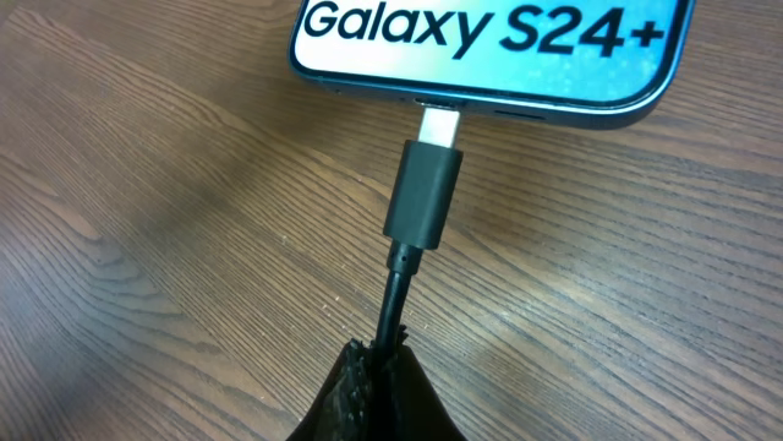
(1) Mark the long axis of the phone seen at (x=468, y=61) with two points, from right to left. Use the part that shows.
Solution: (x=674, y=76) and (x=289, y=49)
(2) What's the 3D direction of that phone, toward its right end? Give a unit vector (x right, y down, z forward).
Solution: (0.89, 0.23, -0.39)
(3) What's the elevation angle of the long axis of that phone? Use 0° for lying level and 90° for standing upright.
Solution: 0 degrees
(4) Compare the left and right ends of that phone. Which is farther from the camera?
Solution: the left end
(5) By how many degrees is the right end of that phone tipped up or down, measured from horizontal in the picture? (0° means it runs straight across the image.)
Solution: 4 degrees down
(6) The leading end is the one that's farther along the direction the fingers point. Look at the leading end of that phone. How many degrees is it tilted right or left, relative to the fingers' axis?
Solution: 63 degrees left
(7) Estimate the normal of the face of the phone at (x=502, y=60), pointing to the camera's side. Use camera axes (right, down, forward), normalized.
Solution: (-0.37, -0.14, -0.92)
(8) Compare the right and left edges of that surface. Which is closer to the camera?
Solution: the right edge
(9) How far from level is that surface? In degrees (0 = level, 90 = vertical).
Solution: 10 degrees
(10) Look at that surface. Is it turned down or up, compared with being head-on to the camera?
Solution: up
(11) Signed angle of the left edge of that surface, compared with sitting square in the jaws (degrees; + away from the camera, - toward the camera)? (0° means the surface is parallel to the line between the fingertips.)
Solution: 22
